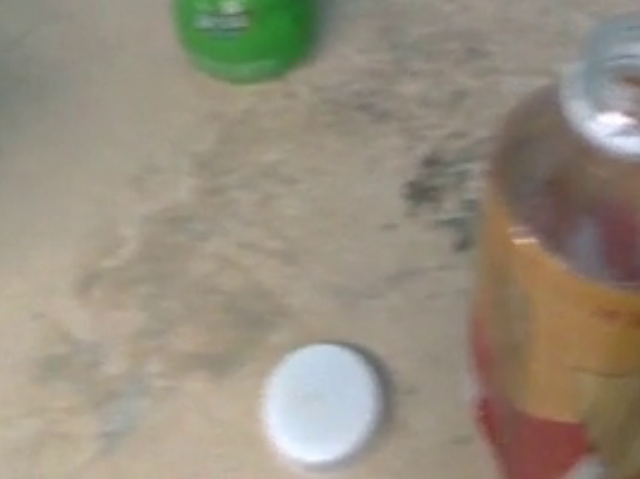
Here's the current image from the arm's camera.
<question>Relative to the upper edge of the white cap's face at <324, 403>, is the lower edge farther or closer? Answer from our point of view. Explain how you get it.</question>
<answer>Normal (right, down, forward): x=-0.12, y=-0.51, z=-0.85
Result: Closer</answer>
